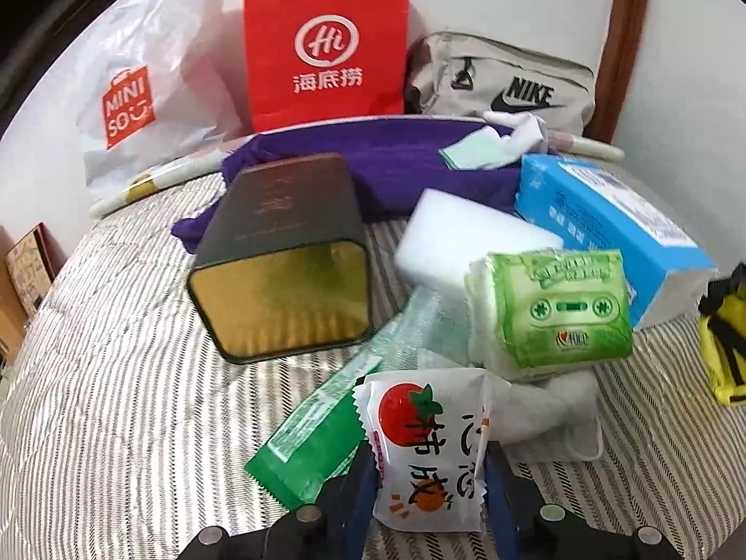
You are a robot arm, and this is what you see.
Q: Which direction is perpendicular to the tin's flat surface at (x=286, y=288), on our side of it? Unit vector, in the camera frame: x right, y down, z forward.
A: (0.15, 0.62, -0.77)
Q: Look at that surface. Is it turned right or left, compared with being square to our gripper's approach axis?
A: right
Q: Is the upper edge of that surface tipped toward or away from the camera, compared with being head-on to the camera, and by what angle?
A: 39 deg toward
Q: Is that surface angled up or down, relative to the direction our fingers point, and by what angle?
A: 39 deg down
